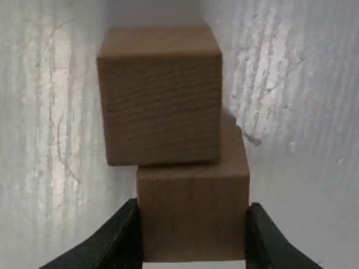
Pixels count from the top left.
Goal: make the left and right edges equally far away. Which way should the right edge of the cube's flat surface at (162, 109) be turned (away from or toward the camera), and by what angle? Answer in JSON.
{"turn": "away", "degrees": 3}
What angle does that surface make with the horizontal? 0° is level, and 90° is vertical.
4 degrees
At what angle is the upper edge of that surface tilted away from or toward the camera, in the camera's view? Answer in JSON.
{"direction": "toward", "degrees": 23}
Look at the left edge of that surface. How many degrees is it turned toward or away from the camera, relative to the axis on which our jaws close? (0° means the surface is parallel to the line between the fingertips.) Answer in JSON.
{"direction": "toward", "degrees": 3}
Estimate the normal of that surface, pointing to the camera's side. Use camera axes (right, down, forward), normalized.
[-0.02, 0.43, -0.90]
